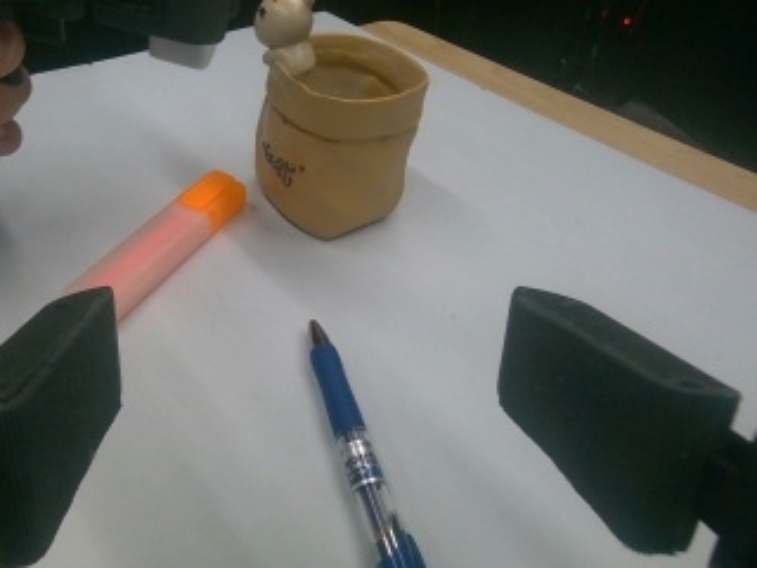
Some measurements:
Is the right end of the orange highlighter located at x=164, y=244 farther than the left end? Yep
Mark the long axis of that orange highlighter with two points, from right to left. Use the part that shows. x=239, y=179 and x=87, y=311
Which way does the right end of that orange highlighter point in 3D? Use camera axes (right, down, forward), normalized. [0.40, -0.61, 0.69]
